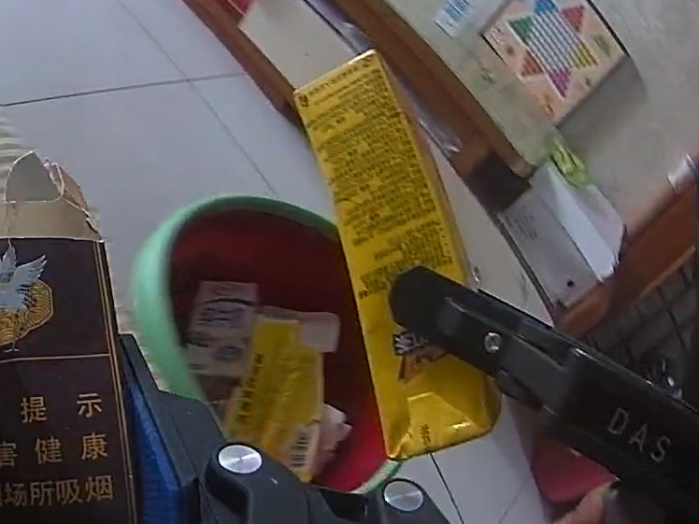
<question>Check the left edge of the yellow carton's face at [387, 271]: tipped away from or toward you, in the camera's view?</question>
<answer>away</answer>
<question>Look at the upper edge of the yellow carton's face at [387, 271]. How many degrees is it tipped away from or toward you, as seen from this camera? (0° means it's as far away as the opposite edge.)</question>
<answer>away by 9°</answer>
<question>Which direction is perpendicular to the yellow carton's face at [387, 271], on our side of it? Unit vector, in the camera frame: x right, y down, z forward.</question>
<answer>x=-0.23, y=-0.17, z=-0.96</answer>
